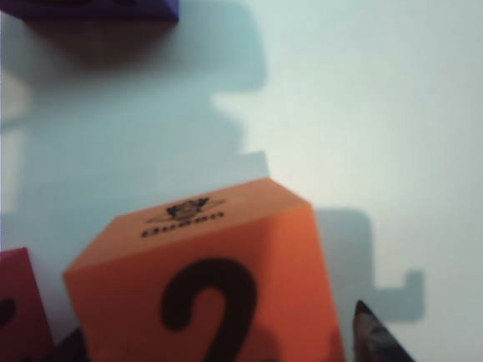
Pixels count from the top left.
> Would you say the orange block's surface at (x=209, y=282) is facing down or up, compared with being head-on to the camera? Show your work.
Normal (right, down, forward): [0.02, 0.10, -0.99]
Result: down
